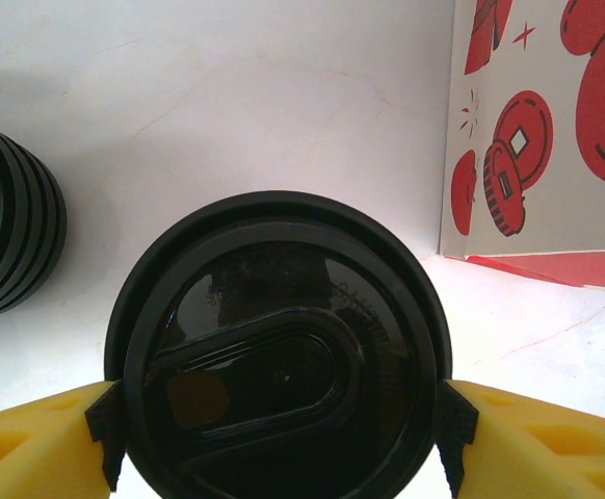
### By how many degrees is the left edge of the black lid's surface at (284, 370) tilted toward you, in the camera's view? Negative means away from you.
3

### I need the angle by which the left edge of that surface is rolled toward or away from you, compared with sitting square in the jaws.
toward by 2°

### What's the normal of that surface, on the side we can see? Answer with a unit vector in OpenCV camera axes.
x=0.09, y=-0.02, z=-1.00

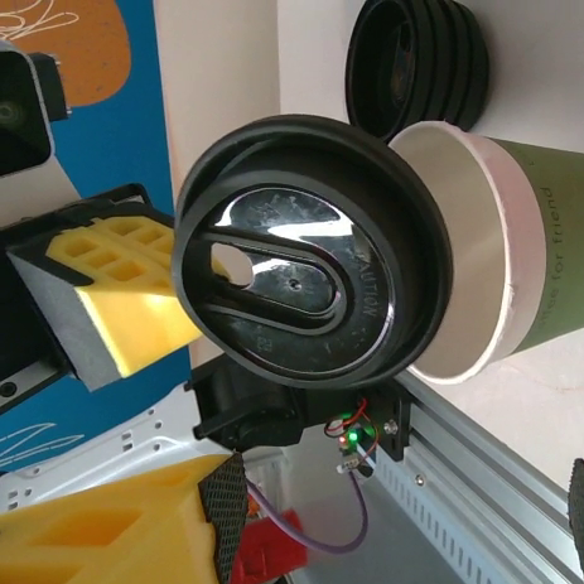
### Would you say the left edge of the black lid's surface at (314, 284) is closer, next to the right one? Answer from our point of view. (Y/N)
N

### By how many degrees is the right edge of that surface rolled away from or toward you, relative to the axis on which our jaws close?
toward by 22°

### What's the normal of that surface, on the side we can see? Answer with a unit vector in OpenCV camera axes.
x=-0.55, y=0.40, z=-0.74

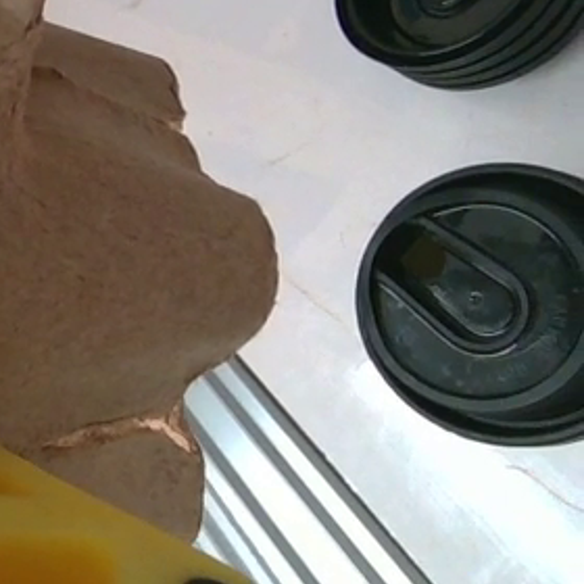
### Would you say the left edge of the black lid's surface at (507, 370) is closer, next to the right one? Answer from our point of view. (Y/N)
N

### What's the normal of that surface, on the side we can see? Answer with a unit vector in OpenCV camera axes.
x=-0.57, y=-0.08, z=-0.82

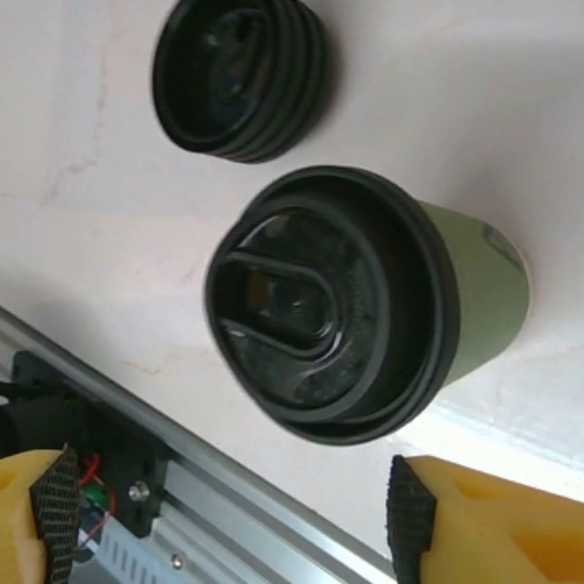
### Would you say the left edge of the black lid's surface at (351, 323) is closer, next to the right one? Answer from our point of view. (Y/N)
N

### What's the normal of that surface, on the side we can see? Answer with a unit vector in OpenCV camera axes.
x=-0.63, y=0.03, z=-0.78

